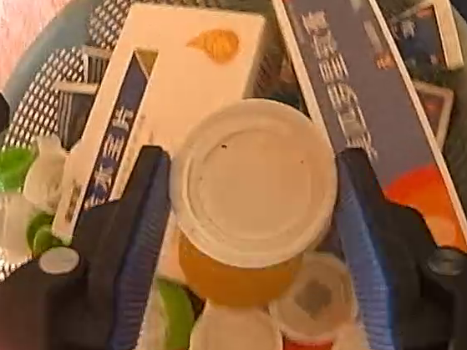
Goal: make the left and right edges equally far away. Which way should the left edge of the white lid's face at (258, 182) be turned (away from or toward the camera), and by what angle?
Turn it 1 deg toward the camera.
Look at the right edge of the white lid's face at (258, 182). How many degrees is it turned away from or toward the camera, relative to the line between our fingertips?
2 deg toward.
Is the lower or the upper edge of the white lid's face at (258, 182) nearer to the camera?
Lower.
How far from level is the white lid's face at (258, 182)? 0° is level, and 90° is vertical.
15 deg.
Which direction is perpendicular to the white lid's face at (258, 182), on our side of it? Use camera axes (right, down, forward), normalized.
x=-0.06, y=-0.20, z=-0.98
